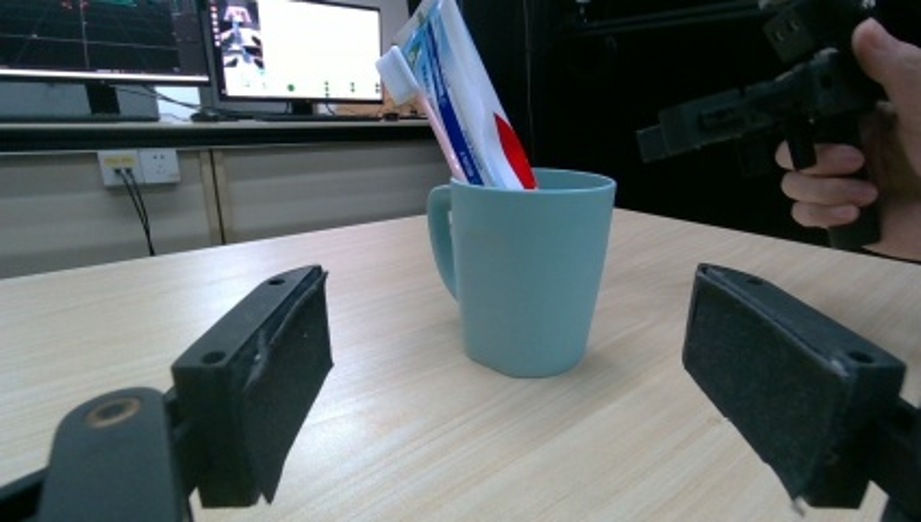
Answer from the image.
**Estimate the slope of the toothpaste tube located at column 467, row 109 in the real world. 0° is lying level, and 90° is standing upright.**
60°.

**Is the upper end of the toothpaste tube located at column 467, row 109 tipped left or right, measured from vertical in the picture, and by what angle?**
28° left.

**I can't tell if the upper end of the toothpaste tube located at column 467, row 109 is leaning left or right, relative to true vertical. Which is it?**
Left.

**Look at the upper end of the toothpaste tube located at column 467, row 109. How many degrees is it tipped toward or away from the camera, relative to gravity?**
2° away.

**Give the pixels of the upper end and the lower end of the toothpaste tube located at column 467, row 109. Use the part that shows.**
column 413, row 8 and column 515, row 199

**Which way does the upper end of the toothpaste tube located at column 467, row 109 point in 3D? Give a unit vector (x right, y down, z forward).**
[-0.49, -0.84, -0.23]

